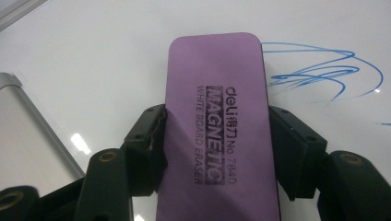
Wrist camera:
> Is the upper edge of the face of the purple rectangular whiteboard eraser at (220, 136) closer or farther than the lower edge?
Farther.
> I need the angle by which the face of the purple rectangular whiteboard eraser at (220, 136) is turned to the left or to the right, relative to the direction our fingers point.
To the left by 8 degrees.
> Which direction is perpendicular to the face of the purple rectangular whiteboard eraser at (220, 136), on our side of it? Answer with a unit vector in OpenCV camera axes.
x=-0.11, y=-0.27, z=-0.96
